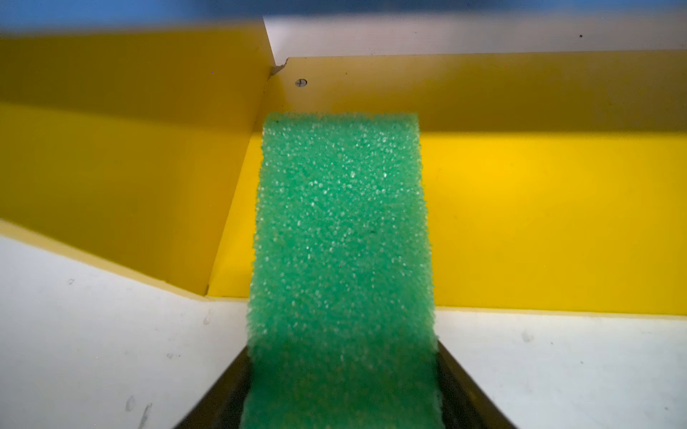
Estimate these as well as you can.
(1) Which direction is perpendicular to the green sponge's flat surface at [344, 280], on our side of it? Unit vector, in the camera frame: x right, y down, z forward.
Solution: x=0.06, y=-0.29, z=-0.96
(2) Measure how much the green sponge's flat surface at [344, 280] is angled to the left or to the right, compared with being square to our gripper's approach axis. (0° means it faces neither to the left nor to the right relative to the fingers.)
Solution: 3 deg to the right
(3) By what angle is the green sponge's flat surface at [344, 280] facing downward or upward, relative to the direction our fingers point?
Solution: 44 deg upward
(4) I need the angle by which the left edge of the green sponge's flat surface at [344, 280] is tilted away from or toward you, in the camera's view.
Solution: 3 deg toward me
